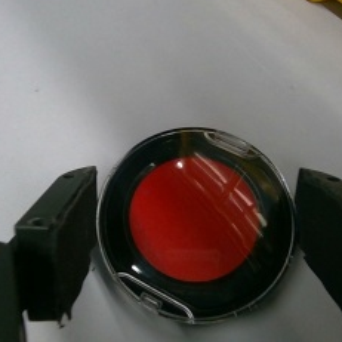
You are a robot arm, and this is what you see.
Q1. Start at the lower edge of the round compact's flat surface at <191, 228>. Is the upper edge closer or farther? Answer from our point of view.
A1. farther

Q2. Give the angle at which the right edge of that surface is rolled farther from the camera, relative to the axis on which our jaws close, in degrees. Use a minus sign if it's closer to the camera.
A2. -2

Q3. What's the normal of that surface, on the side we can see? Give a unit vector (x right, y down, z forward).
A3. [-0.01, -0.37, -0.93]

